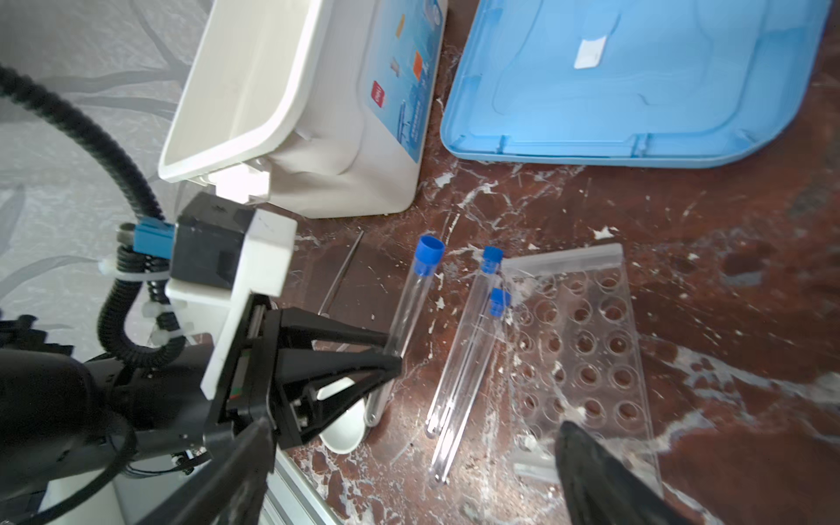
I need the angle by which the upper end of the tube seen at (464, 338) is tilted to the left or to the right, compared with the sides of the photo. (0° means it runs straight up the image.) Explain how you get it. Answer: Ends: upper (495, 247); lower (429, 437)
Result: Right by 19 degrees
